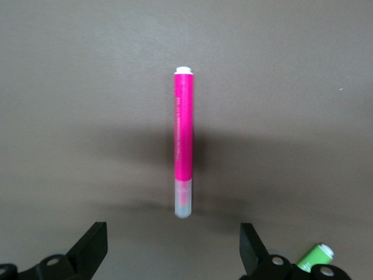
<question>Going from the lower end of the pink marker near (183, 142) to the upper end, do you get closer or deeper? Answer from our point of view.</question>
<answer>Closer</answer>
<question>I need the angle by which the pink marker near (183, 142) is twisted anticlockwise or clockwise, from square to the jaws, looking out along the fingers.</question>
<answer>Clockwise by 2 deg</answer>
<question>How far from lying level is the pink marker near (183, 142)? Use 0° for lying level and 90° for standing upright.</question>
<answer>2 deg</answer>
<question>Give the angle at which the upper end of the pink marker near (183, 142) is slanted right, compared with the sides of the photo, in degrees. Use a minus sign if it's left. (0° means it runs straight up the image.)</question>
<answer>0</answer>
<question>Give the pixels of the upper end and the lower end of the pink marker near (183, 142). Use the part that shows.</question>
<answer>(184, 66) and (183, 217)</answer>
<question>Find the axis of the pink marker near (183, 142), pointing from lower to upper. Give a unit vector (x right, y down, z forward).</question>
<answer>(0.01, -0.97, -0.23)</answer>
